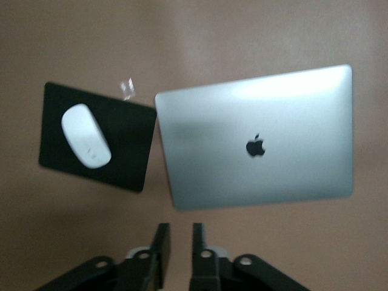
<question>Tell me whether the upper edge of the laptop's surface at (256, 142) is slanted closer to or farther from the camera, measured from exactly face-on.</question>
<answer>Closer.</answer>
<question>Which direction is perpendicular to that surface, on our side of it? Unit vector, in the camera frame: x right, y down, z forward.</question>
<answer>[-0.11, 0.21, -0.97]</answer>
